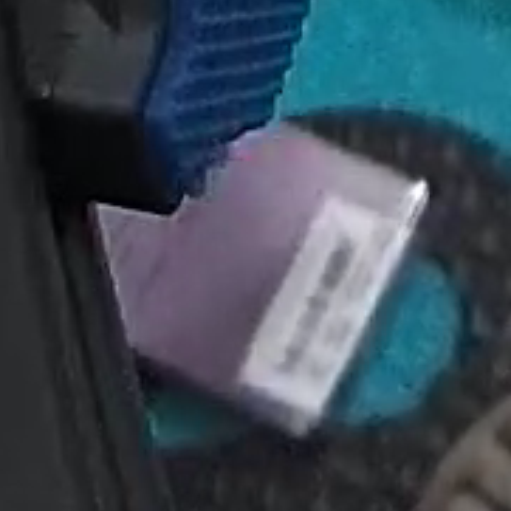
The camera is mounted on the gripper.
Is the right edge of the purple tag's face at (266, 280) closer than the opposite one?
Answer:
yes
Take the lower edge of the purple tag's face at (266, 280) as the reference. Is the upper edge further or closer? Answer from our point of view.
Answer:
further
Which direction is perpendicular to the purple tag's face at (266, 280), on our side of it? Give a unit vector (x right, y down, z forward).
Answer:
(-0.28, -0.22, -0.93)
